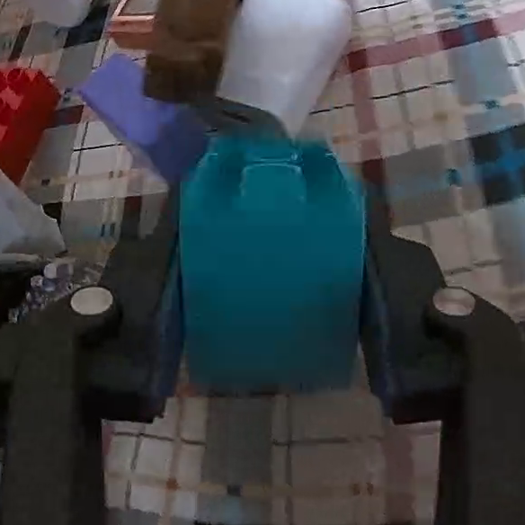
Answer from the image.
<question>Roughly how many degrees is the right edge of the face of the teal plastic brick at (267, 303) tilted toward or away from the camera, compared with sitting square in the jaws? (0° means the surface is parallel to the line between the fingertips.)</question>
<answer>1 deg toward</answer>
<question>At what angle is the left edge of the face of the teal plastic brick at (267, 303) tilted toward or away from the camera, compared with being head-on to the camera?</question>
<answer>1 deg away</answer>
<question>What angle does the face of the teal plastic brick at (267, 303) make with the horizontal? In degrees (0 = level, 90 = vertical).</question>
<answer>54 deg</answer>
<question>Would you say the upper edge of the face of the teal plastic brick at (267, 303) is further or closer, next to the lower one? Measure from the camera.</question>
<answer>Closer</answer>
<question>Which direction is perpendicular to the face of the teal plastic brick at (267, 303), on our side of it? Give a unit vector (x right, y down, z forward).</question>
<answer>x=-0.03, y=0.52, z=-0.86</answer>
